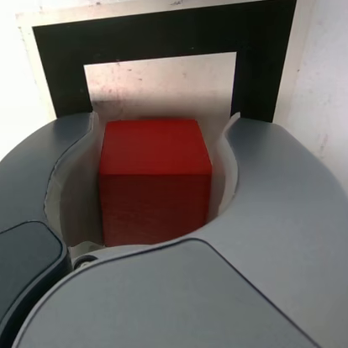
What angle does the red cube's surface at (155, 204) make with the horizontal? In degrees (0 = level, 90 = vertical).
10°.
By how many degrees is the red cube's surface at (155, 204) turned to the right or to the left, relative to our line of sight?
0°.
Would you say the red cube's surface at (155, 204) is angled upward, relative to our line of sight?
Nope.
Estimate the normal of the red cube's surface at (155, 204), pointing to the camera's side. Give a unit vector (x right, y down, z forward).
[0.05, 0.54, -0.84]
